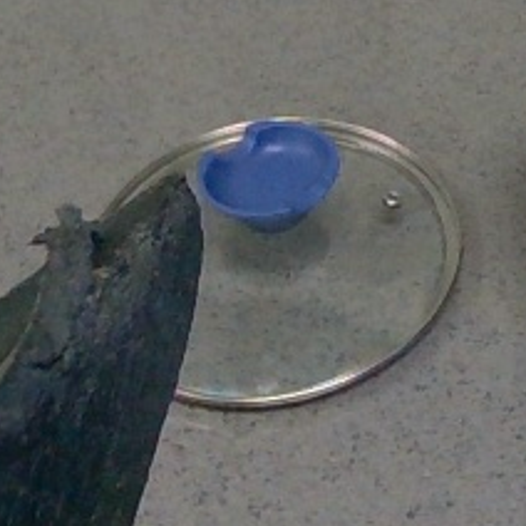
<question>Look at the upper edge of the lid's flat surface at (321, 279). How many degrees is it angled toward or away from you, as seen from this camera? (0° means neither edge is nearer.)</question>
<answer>away by 42°</answer>
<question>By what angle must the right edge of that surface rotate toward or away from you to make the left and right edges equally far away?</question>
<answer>turn it away from me by 6°</answer>
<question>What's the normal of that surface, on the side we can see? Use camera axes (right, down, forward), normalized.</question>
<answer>x=-0.11, y=-0.68, z=-0.72</answer>
